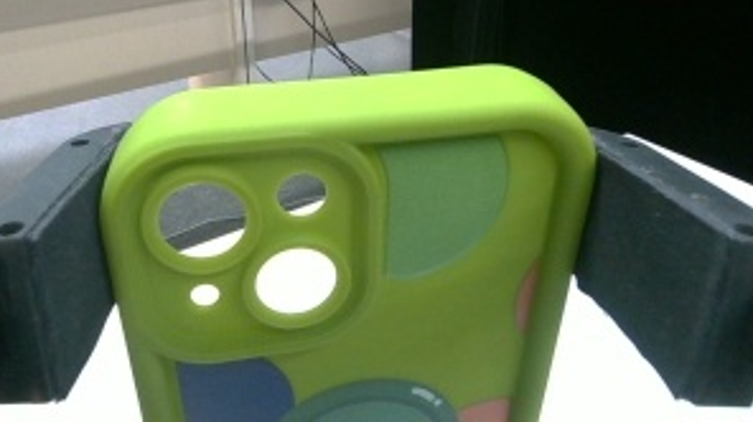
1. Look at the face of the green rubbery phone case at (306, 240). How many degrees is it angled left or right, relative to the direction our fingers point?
6° right.
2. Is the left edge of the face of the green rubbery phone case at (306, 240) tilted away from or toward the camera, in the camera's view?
Toward.
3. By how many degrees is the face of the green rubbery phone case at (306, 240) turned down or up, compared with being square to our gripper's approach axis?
1° down.
